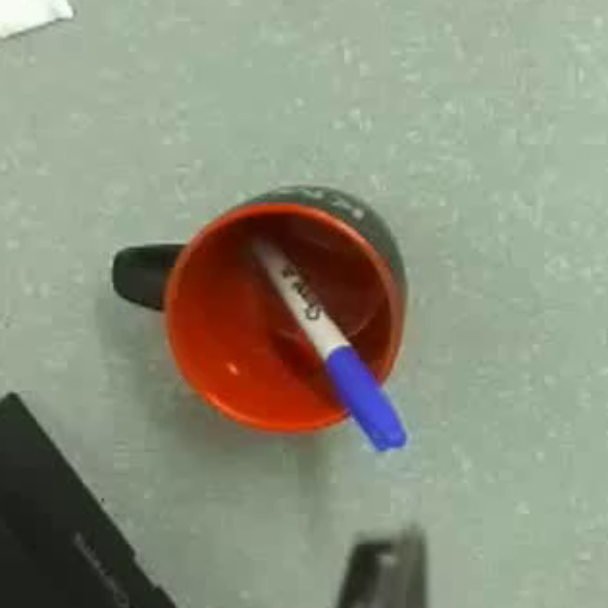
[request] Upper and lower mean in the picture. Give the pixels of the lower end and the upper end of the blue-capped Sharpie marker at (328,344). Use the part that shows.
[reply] (397,449) and (259,236)
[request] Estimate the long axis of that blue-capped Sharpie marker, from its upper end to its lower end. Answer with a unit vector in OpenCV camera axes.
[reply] x=0.37, y=0.59, z=-0.72
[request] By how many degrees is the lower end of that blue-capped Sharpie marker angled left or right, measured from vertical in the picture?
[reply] 33 degrees right
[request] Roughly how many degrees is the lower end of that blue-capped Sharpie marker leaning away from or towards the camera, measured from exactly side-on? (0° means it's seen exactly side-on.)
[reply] 44 degrees towards
